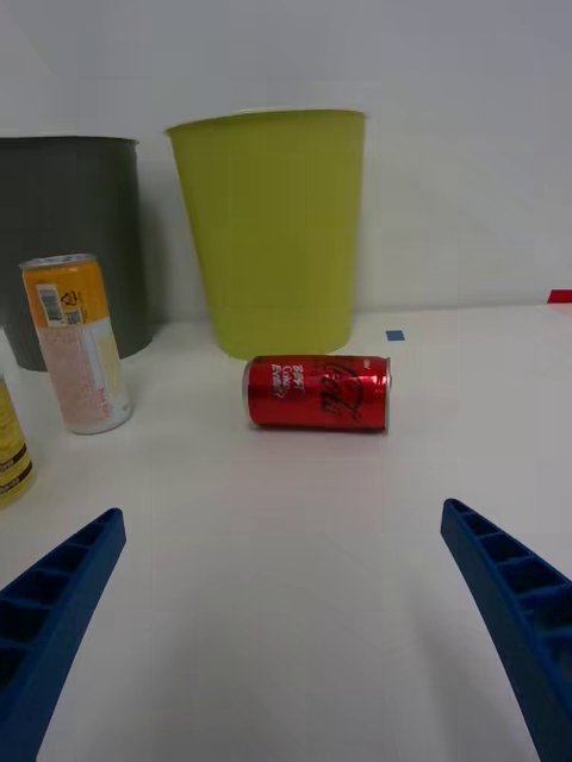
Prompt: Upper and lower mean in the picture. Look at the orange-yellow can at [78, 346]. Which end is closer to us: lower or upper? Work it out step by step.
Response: Ends: upper [54, 256]; lower [100, 431]
Axis, lower to upper (right, down, forward): (-0.07, -0.91, -0.41)
Result: the upper end

